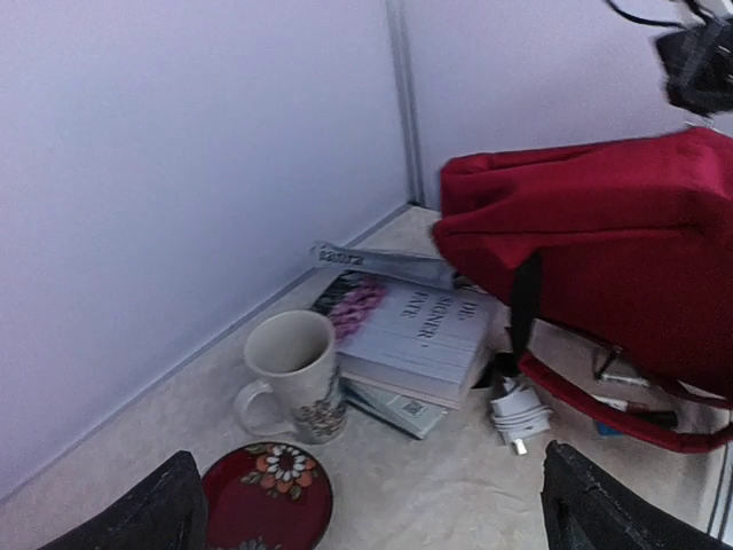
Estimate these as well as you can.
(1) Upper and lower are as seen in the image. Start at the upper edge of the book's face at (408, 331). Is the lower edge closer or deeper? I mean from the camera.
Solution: Closer.
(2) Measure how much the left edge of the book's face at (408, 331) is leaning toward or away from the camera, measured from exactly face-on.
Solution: 3° away.
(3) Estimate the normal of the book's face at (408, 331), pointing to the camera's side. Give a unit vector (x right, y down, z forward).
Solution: (-0.10, -0.84, -0.53)
